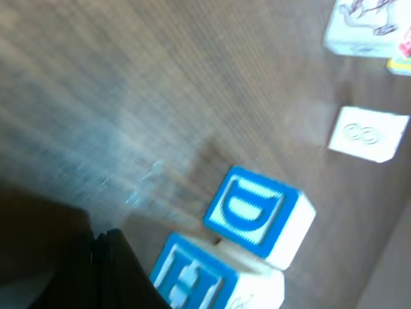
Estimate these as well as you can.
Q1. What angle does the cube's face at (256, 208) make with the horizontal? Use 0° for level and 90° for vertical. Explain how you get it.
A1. Normal (right, down, forward): x=-0.39, y=-0.37, z=-0.84
Up: x=0.80, y=0.32, z=-0.51
Result: 90°

